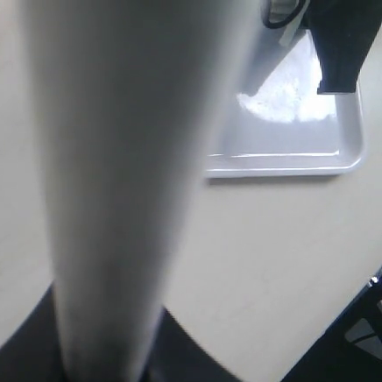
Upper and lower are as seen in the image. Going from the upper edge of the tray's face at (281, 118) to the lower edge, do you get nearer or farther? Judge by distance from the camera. Nearer.
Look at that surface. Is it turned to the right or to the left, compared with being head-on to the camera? To the right.
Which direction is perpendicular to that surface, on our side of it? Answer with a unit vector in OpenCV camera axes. x=0.46, y=-0.14, z=-0.88
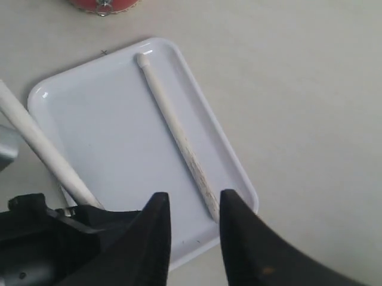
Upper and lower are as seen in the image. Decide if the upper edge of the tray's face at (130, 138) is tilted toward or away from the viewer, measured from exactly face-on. Away from the viewer.
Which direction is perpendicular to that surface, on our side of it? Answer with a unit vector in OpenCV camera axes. x=0.11, y=-0.18, z=-0.98
